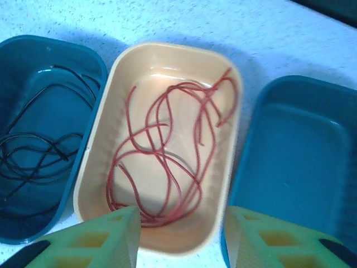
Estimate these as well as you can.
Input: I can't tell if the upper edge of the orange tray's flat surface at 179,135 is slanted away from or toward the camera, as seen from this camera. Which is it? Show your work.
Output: Normal (right, down, forward): (-0.02, -0.22, -0.97)
Result: Away from the camera.
